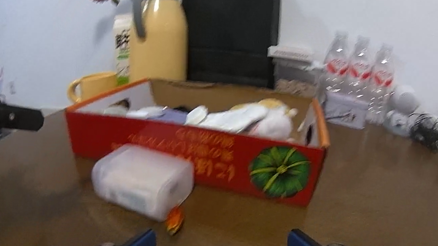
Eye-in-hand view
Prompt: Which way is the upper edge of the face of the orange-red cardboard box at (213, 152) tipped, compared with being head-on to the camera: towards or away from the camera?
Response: Towards.

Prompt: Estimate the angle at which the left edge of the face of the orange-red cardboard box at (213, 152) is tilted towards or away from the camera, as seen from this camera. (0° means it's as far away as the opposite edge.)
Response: Away by 21°.

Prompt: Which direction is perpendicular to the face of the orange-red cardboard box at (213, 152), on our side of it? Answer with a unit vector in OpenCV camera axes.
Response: [-0.30, 0.36, -0.89]

